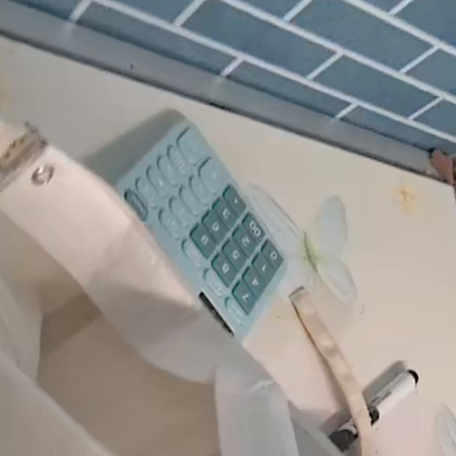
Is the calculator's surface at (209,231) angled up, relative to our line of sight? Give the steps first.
Normal (right, down, forward): (0.68, -0.39, -0.62)
Result: yes

